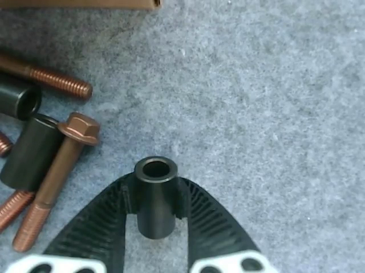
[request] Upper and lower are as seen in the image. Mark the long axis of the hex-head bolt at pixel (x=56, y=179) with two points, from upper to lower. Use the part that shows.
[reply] (x=88, y=117) and (x=19, y=252)
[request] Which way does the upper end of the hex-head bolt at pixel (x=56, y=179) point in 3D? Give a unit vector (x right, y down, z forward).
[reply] (0.49, -0.86, -0.15)
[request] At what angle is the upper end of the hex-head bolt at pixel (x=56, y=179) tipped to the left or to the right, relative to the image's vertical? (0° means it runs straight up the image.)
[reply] right by 27 degrees
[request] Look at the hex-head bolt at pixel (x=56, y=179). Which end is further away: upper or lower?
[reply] lower
